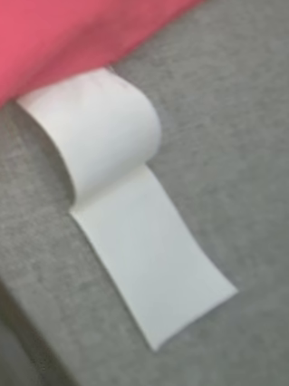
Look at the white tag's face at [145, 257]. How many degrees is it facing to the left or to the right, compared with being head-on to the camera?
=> 43 deg right
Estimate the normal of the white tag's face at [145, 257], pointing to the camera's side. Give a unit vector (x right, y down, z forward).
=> [0.69, -0.13, -0.71]
